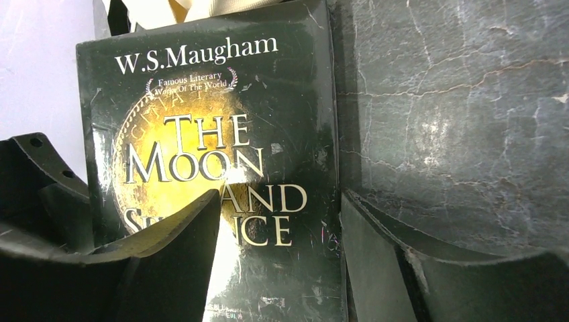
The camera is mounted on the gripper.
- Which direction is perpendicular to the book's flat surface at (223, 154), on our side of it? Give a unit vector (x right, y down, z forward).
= [-0.21, 0.06, -0.98]
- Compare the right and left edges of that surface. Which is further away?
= Left
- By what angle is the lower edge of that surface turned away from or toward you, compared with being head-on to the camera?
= 3° away
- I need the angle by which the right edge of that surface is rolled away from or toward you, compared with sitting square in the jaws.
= 12° toward
